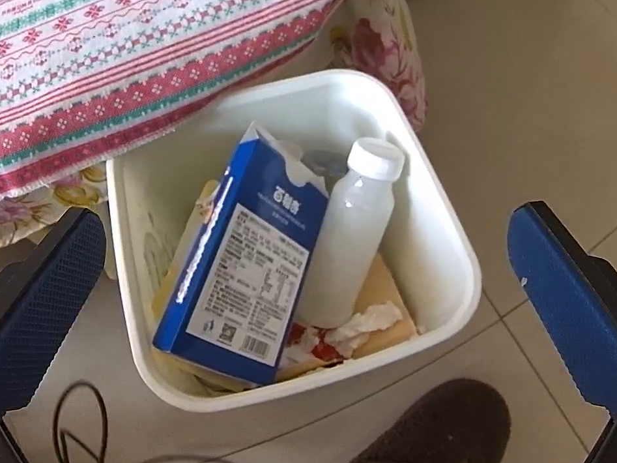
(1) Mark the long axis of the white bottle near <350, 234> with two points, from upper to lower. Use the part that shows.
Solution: <385, 139> and <314, 327>
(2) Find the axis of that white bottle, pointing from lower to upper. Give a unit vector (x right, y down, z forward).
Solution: (0.27, -0.82, -0.50)
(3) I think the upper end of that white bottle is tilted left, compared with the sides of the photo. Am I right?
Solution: No.
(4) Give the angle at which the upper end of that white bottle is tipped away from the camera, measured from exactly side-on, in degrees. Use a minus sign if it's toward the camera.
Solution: -30
